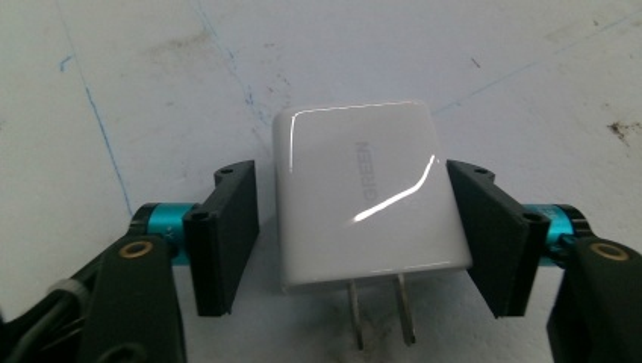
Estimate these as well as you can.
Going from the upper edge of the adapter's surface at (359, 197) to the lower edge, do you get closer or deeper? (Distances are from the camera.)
Closer
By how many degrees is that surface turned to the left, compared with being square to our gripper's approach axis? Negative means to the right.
-3
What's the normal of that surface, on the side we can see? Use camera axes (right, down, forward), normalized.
x=0.04, y=-0.38, z=-0.93
